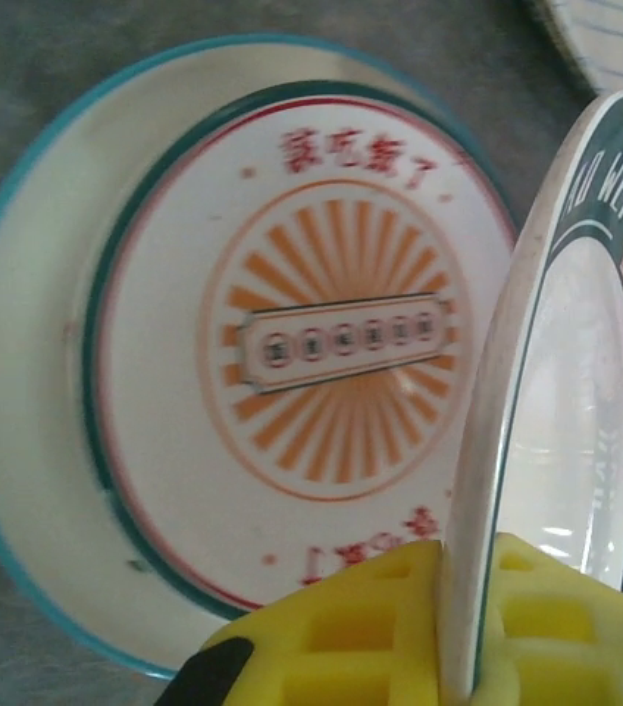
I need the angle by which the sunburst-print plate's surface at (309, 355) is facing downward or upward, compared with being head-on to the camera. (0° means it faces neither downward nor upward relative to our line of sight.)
downward by 6°

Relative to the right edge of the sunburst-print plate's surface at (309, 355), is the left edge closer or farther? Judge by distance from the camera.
closer

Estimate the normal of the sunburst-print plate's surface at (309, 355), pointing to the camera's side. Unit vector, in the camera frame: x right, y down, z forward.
[0.50, 0.09, -0.86]

